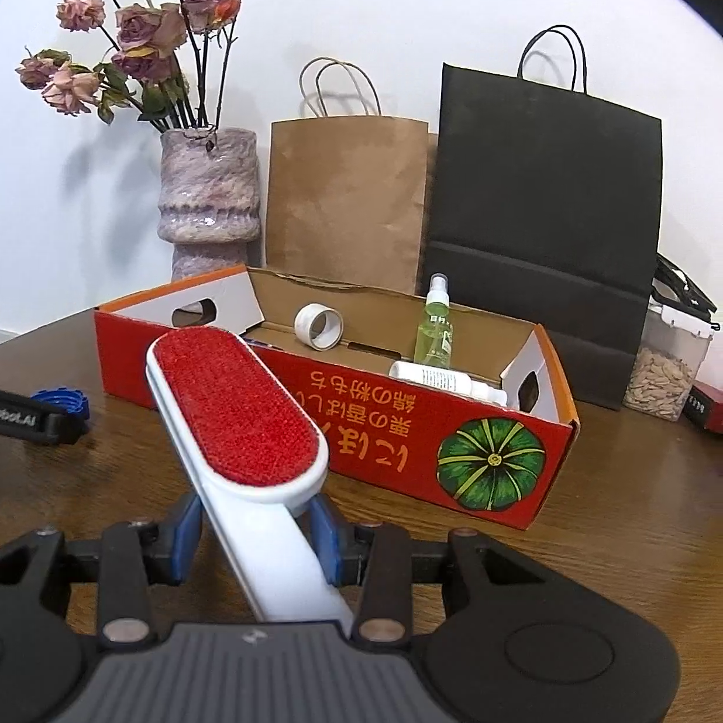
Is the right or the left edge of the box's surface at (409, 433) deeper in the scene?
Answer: Left.
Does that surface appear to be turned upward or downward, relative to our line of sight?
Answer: Down.
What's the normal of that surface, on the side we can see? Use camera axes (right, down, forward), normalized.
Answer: [-0.29, 0.34, -0.90]
